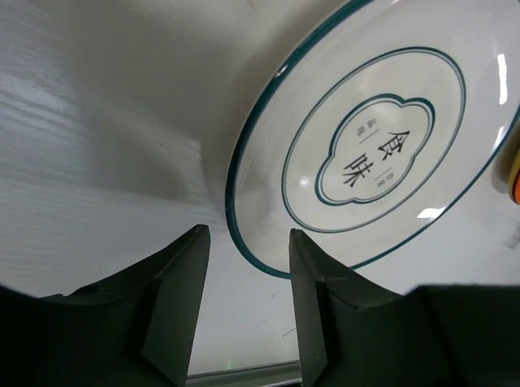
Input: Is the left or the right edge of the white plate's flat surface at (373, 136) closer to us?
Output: Left
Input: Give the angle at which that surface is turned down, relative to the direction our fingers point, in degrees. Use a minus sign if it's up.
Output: -9
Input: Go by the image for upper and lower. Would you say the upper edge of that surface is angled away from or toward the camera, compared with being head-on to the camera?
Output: Toward
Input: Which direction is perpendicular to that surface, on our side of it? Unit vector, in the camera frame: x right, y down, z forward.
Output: (0.37, 0.60, -0.71)
